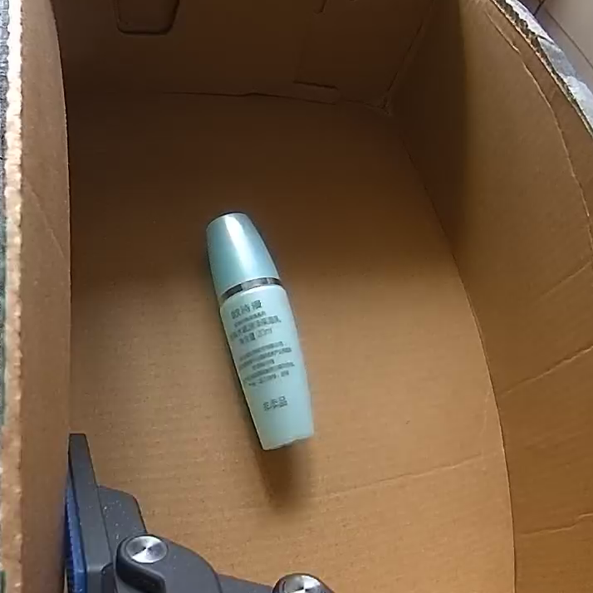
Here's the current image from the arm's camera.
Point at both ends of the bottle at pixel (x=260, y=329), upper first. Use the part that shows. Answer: (x=225, y=215) and (x=287, y=445)
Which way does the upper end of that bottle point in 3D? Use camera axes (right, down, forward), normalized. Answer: [-0.30, -0.92, 0.27]
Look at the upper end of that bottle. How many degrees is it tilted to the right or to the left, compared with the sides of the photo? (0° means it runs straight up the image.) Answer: 15° to the left
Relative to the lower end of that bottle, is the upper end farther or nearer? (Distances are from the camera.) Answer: farther
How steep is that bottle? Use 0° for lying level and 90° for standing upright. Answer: 4°
